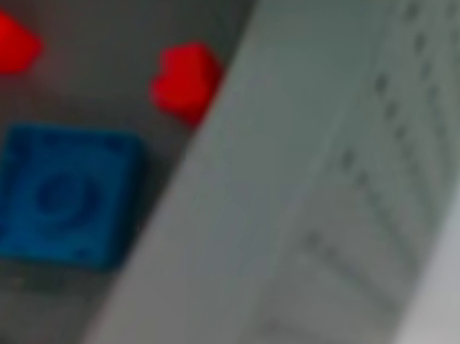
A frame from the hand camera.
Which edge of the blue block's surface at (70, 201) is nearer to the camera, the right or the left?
right

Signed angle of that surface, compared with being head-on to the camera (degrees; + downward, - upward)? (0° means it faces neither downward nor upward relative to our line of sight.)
-15

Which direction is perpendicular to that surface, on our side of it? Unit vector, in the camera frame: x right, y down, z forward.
[-0.26, -0.26, -0.93]

